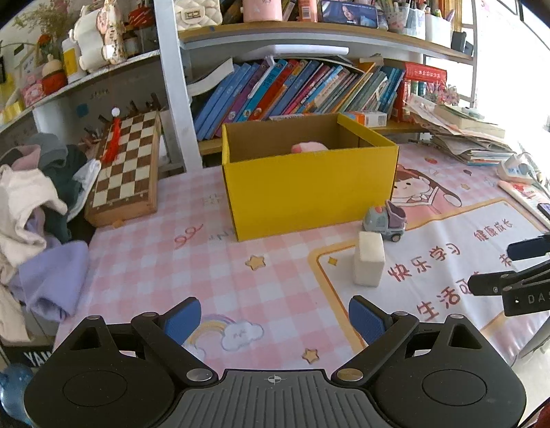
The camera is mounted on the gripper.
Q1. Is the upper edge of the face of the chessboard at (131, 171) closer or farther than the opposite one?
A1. farther

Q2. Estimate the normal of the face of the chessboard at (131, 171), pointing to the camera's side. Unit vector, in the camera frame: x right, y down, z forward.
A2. x=0.04, y=-0.51, z=-0.86

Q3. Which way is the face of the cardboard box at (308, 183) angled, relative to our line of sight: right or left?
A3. right

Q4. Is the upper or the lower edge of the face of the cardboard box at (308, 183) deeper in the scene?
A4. lower

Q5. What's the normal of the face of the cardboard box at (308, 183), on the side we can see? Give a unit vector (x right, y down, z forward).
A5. x=0.19, y=0.56, z=-0.81

